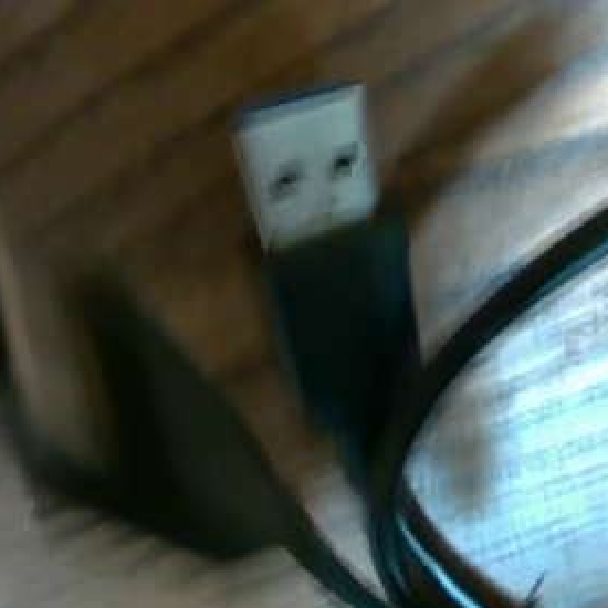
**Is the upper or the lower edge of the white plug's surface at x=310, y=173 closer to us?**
upper

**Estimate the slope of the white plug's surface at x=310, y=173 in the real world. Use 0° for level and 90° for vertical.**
5°

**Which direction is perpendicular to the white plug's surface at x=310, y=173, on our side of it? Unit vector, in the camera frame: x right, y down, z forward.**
x=0.02, y=0.39, z=-0.92

